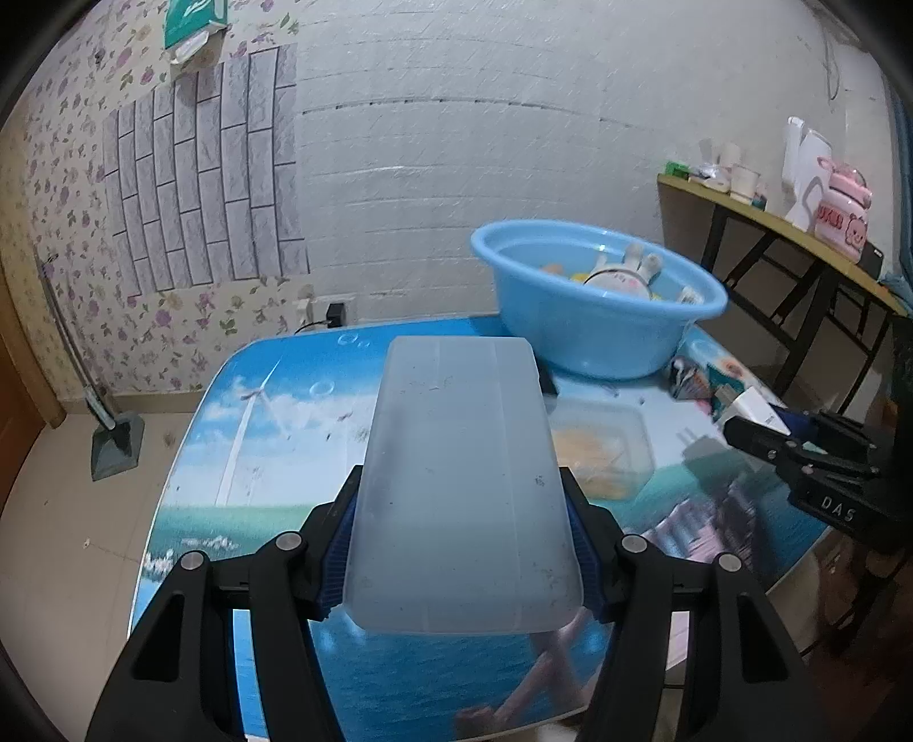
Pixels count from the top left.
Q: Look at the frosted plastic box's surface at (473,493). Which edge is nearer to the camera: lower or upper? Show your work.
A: Normal (right, down, forward): [0.04, -0.71, -0.71]
Result: the lower edge
